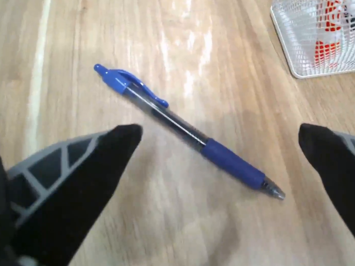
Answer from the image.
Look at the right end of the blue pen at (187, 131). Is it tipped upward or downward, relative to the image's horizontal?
Down

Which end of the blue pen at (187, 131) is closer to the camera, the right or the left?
Right

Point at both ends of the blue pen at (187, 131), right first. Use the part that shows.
(283, 200) and (98, 61)

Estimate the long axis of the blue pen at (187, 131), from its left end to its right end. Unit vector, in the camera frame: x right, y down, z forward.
(0.78, 0.60, -0.18)

